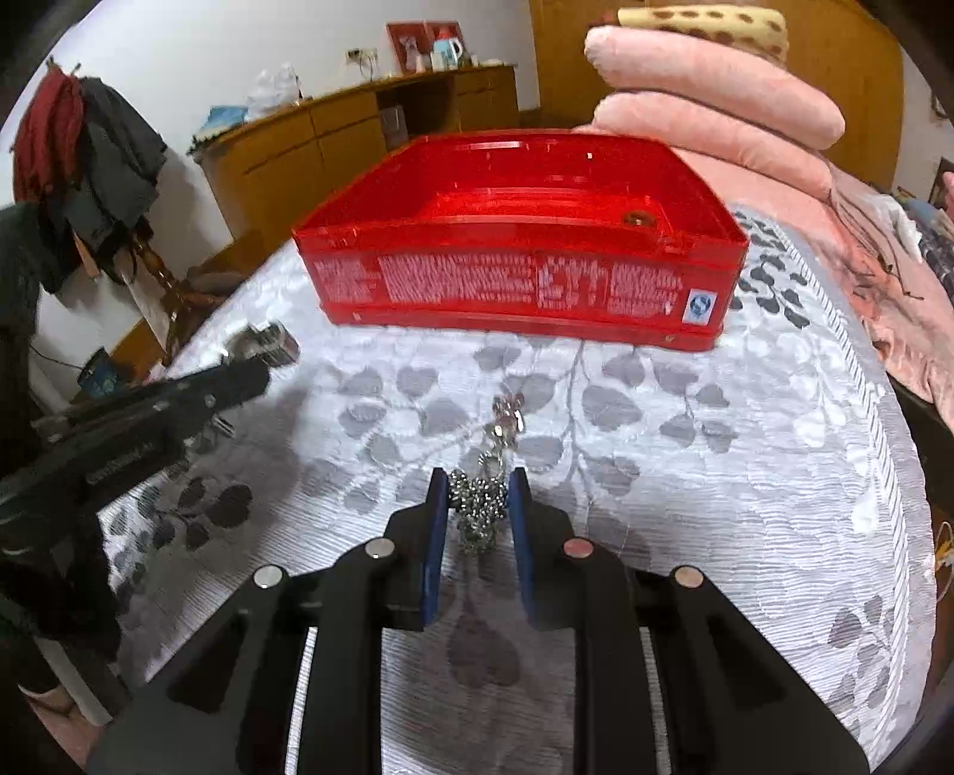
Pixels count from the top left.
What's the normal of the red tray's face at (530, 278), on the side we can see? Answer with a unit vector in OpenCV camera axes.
x=-0.22, y=0.76, z=-0.62

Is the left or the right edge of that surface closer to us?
The right edge.

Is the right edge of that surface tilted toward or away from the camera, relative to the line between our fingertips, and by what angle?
13 deg toward the camera.

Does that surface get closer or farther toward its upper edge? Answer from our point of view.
Closer.

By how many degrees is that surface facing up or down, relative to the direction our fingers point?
37 deg down.

